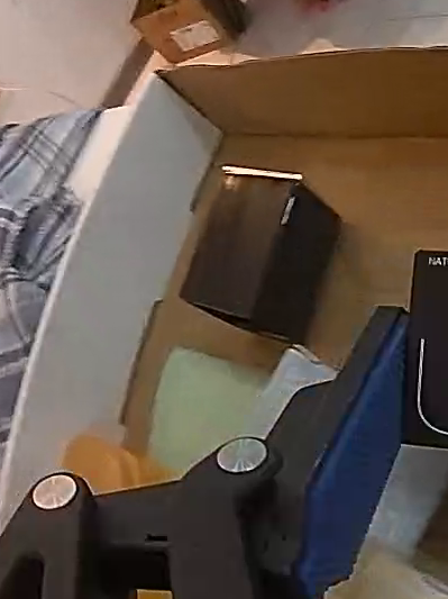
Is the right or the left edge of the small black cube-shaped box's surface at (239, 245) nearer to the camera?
Right.
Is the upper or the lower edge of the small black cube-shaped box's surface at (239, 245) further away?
Upper.
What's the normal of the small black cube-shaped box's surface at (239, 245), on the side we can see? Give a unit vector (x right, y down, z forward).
x=-0.62, y=-0.29, z=-0.73
